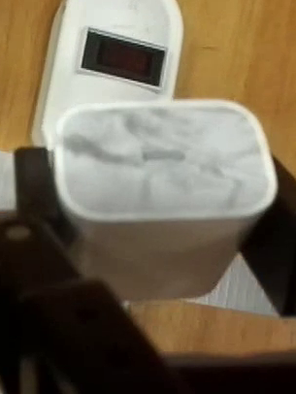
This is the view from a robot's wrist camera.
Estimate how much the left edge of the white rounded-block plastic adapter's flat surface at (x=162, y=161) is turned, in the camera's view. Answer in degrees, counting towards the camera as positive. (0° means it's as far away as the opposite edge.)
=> 14
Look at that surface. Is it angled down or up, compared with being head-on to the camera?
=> up
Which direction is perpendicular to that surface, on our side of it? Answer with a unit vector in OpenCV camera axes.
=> (0.20, -0.45, -0.87)
